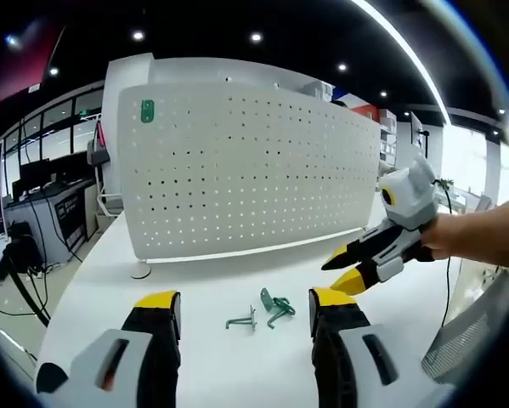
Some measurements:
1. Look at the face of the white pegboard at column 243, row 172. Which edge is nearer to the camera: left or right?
the left edge
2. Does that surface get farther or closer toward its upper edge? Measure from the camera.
closer
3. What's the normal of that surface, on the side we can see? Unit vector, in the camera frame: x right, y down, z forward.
(0.34, 0.30, -0.89)
